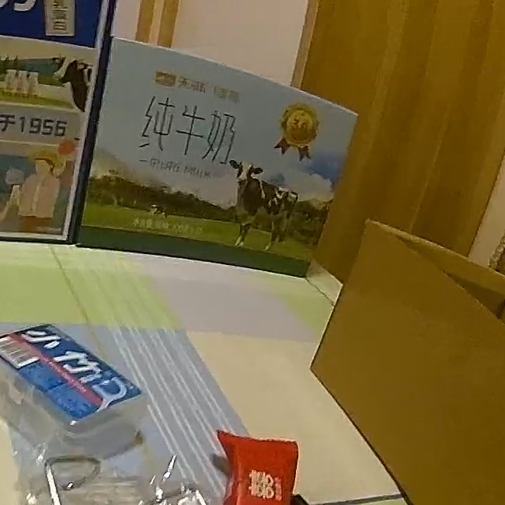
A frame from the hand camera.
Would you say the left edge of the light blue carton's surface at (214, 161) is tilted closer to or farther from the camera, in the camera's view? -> Closer to the camera.
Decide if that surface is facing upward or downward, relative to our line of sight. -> Downward.
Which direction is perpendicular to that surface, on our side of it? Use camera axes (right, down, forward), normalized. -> x=0.49, y=0.39, z=-0.78
